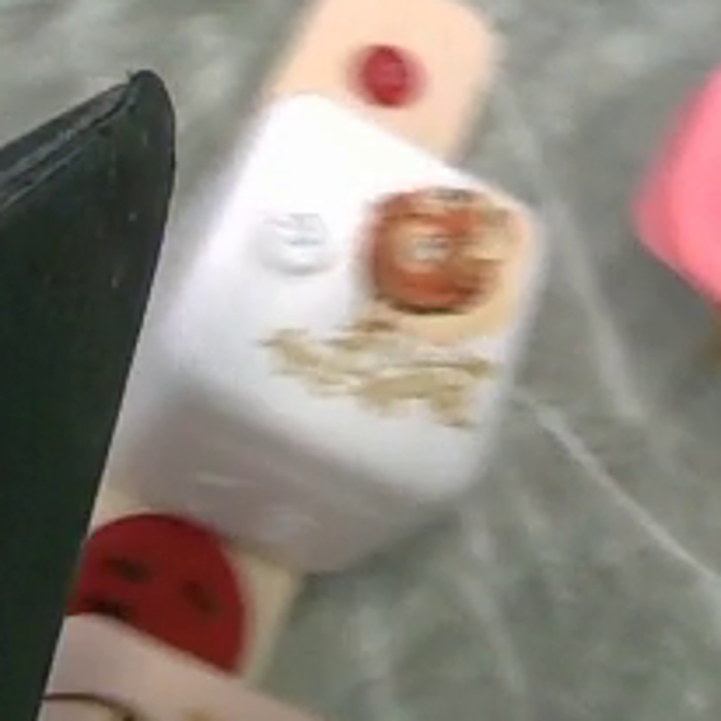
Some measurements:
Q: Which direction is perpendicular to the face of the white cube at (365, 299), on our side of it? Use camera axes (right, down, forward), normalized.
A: [0.37, -0.30, -0.88]
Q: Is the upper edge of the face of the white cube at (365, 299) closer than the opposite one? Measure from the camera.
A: no
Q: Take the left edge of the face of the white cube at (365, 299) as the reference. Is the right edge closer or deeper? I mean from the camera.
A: deeper
